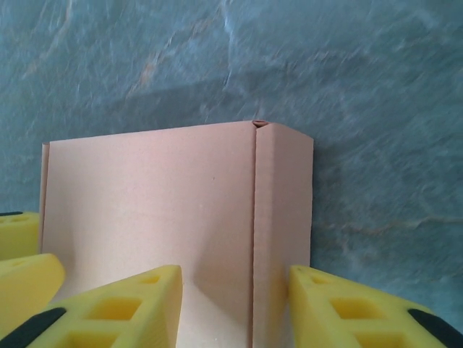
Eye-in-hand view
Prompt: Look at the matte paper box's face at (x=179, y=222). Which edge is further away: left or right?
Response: The left edge.

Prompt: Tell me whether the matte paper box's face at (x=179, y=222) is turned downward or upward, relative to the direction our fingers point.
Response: Upward.

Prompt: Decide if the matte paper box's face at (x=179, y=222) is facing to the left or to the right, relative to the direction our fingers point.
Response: To the left.

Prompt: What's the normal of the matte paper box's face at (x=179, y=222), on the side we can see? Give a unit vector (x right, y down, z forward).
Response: (-0.54, -0.04, -0.84)

